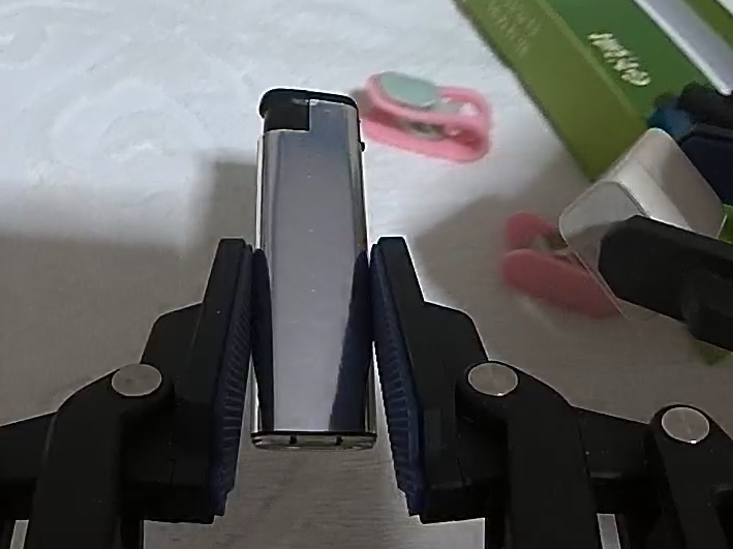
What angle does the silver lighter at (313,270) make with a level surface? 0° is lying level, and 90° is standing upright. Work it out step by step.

Ends: lower (315,449); upper (310,89)
Axis, upper to lower (right, down, forward): [0.06, 0.90, -0.44]
Up: [0.24, -0.51, -0.83]
Result: 5 degrees

